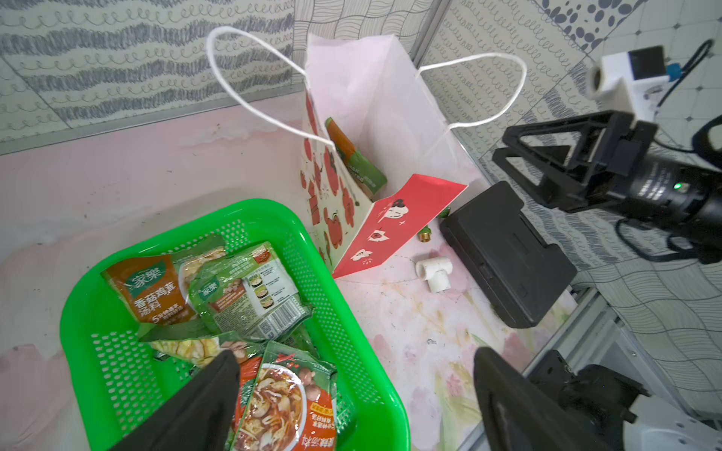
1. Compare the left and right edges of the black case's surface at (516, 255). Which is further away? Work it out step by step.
Normal (right, down, forward): (0.26, -0.38, -0.89)
Result: Right.
